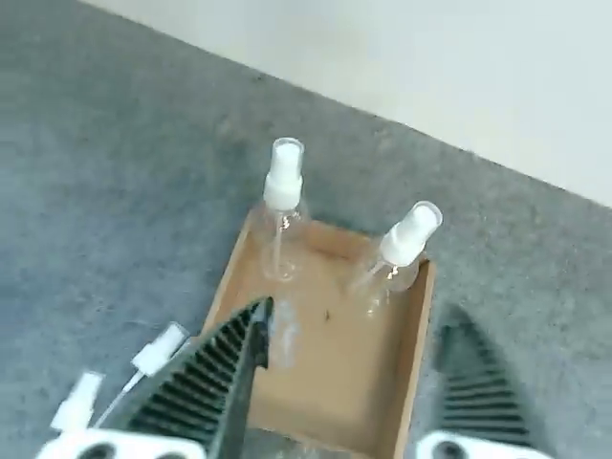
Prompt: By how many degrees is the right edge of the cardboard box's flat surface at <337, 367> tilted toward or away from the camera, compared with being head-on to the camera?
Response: Away by 6°

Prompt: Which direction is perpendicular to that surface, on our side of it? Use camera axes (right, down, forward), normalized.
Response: (0.04, -0.43, -0.90)

